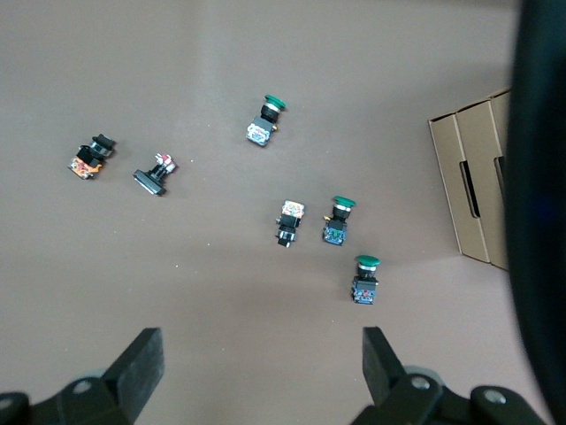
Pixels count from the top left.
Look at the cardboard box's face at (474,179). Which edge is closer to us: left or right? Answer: Right
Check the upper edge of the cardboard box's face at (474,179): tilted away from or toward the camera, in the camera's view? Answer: Toward
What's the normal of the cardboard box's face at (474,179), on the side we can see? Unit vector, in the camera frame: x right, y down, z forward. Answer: x=-0.96, y=0.27, z=0.00
